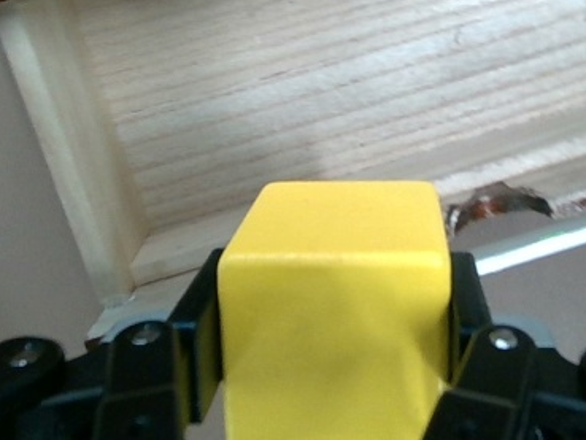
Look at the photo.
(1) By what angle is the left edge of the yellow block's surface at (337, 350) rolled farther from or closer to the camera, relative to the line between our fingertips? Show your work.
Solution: Normal (right, down, forward): [-0.16, 0.34, -0.93]
Line between the fingertips: [0.99, 0.00, -0.14]
Result: farther by 1 deg
